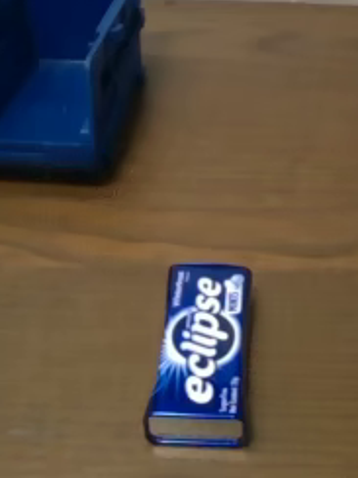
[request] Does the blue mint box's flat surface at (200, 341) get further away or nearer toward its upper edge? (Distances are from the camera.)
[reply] further away
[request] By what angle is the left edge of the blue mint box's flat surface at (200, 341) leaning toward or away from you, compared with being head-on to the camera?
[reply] 2 degrees away from me
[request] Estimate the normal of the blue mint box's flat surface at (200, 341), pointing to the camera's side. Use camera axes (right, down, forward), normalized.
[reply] (-0.05, -0.70, -0.71)
